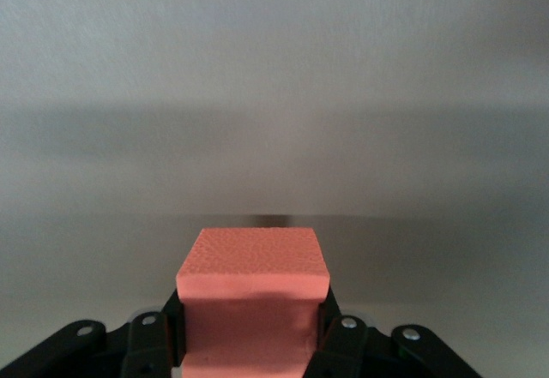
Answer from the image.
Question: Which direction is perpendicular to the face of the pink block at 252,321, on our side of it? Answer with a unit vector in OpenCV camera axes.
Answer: [0.05, 0.26, -0.96]

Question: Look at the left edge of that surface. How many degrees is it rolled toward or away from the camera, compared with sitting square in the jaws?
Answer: 3° toward

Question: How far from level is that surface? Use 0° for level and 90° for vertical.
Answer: 6°

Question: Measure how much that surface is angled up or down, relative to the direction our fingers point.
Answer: 8° down

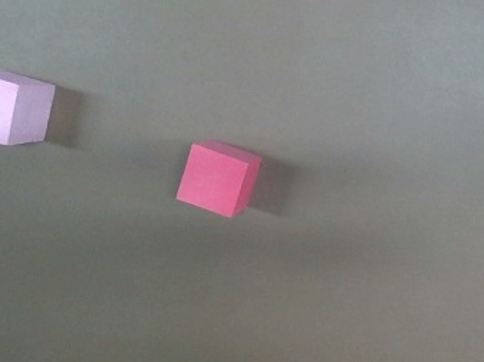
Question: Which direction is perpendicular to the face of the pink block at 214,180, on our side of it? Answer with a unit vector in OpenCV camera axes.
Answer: [-0.31, 0.14, -0.94]

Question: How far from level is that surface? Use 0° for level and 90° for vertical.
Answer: 2°

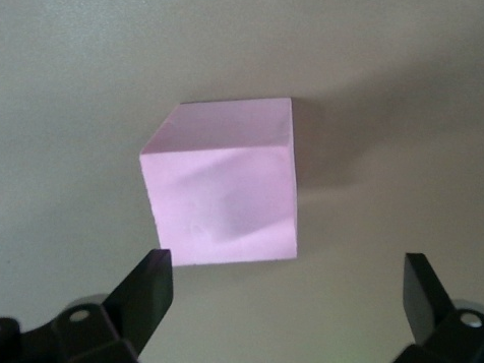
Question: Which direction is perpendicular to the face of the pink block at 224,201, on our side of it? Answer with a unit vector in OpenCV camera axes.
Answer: [-0.13, 0.51, -0.85]

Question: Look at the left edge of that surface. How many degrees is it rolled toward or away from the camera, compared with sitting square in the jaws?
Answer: 1° toward

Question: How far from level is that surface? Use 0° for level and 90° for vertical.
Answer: 0°

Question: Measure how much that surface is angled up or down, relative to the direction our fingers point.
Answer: 17° down

